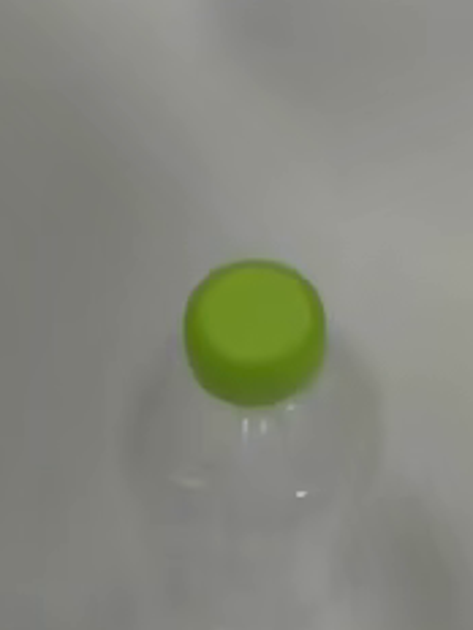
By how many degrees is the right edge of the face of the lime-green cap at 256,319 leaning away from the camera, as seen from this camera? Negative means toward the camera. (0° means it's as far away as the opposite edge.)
-2

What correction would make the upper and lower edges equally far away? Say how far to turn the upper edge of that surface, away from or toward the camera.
Turn it toward the camera by 31°.

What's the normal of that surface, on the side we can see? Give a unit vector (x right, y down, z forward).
[-0.04, -0.51, -0.86]

